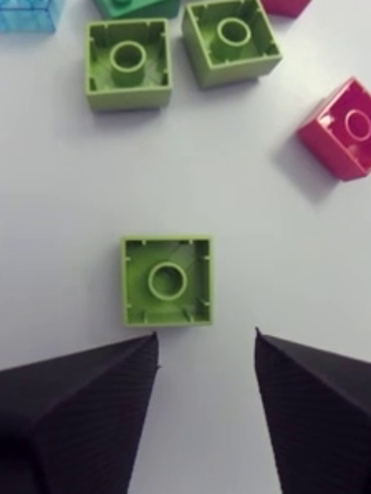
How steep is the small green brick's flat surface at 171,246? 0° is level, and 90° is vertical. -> 5 deg
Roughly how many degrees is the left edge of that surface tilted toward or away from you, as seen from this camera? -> toward by 2 deg
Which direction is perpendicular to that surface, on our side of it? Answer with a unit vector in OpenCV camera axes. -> x=0.07, y=-0.05, z=-1.00
